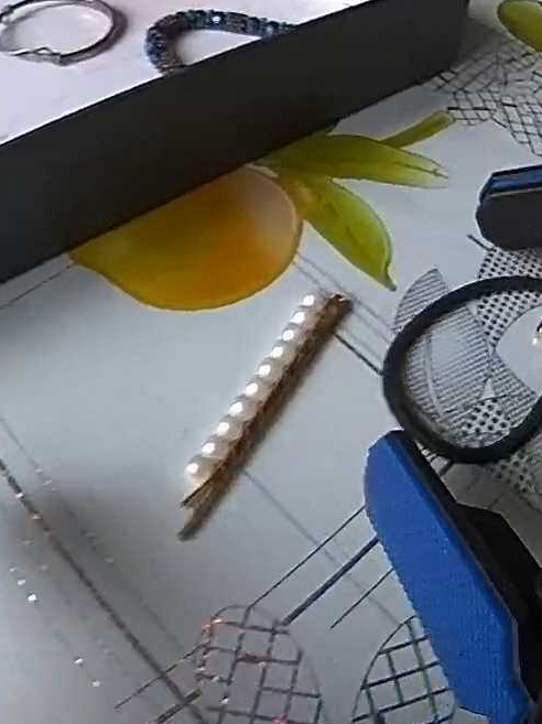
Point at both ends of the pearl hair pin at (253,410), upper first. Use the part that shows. (333,288) and (170,529)
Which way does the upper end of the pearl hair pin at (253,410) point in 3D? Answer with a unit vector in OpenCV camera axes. [0.48, -0.71, 0.52]
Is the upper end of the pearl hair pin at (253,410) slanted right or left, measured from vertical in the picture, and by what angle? 34° right
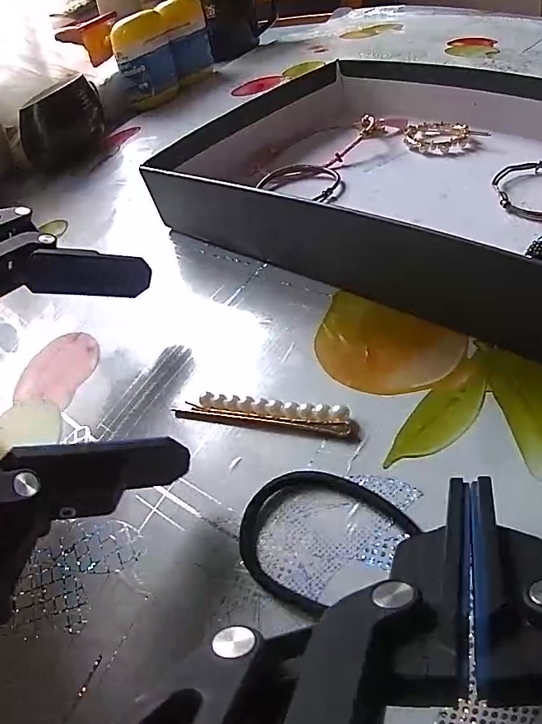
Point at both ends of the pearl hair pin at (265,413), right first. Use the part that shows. (358,421) and (173,404)
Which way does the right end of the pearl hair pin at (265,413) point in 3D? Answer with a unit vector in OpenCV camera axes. [0.89, 0.05, -0.45]
